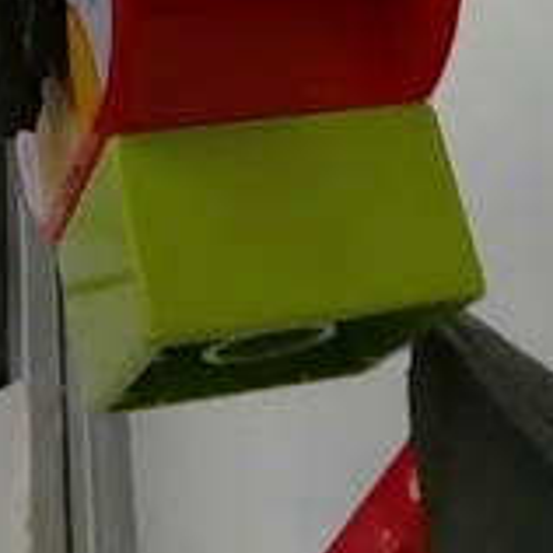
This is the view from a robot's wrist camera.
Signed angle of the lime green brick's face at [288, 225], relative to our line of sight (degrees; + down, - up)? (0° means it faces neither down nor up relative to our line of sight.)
-18
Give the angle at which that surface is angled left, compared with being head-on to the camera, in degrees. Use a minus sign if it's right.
-16
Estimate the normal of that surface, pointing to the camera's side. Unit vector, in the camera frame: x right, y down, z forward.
(0.26, -0.26, -0.93)
